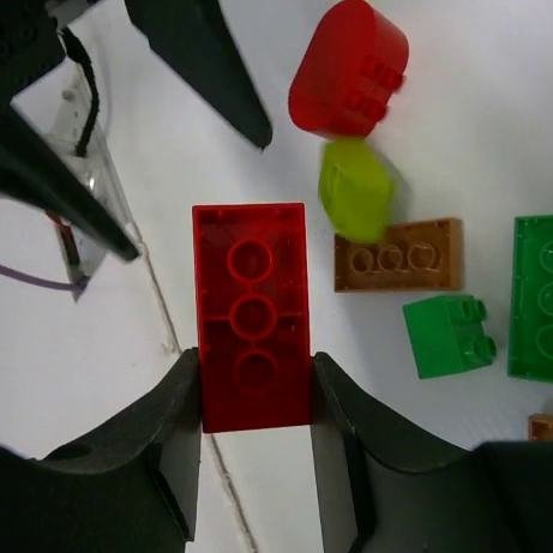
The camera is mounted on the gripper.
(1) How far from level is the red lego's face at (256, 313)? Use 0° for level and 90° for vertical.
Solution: 49 deg
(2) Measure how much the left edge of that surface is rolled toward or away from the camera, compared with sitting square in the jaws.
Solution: toward the camera by 5 deg
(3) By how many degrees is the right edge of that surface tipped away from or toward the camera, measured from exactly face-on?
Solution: away from the camera by 4 deg
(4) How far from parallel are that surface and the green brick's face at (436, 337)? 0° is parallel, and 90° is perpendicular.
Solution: 49 deg
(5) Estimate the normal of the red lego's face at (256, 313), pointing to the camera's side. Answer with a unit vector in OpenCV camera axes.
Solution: (0.11, -0.05, -0.99)
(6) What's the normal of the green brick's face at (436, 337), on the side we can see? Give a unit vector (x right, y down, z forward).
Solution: (-0.68, -0.01, -0.74)
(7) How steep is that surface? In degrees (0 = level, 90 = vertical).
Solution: 2 deg
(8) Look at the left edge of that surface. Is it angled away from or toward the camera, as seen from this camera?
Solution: away from the camera
